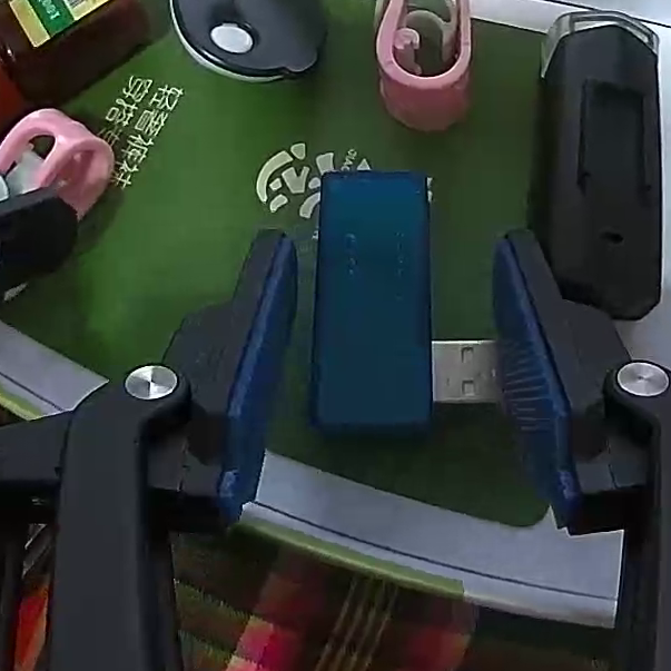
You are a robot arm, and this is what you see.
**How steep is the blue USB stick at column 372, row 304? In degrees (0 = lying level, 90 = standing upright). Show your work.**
Ends: upper column 369, row 169; lower column 376, row 438
Axis, lower to upper (right, down, forward): x=0.00, y=-0.97, z=0.25
Up: x=-0.13, y=-0.29, z=-0.95
Result: 3°

